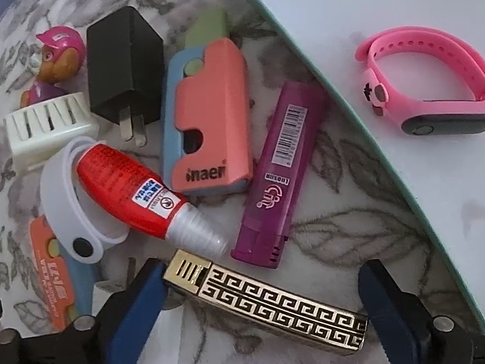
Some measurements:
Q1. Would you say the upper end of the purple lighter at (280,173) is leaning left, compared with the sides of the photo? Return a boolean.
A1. False

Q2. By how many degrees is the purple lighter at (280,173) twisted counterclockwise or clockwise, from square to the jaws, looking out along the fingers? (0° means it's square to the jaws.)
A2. 18 degrees clockwise

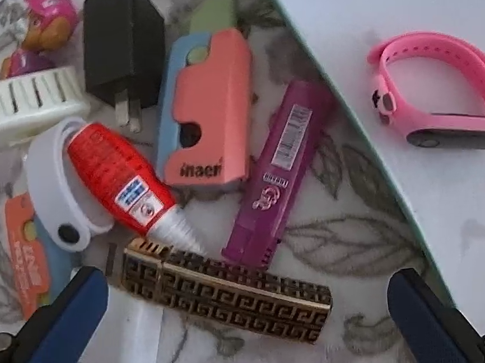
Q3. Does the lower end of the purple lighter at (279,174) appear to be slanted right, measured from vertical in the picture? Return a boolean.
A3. False

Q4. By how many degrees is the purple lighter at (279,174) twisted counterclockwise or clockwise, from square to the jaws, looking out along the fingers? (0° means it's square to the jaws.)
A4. 25 degrees clockwise

